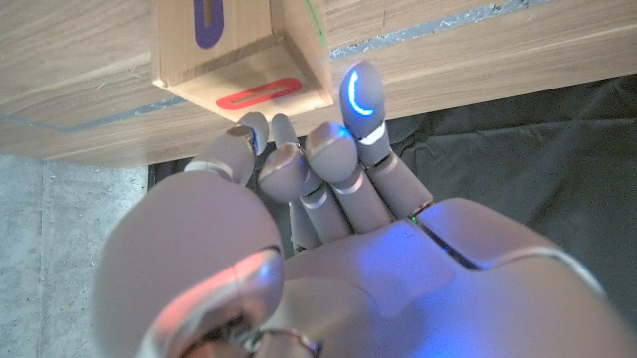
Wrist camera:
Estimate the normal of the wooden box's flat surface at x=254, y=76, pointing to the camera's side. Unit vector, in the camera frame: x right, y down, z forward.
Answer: [0.12, 0.99, -0.12]
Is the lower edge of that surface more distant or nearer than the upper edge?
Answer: More distant.
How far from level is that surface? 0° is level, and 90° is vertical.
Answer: 1 deg.
